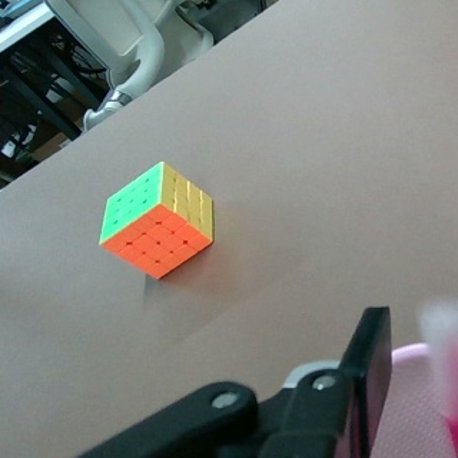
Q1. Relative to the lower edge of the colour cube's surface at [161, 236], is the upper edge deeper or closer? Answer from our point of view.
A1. Closer

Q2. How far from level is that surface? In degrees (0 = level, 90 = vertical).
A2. 89 degrees

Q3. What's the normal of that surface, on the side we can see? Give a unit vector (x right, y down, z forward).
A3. (0.09, 0.65, -0.76)

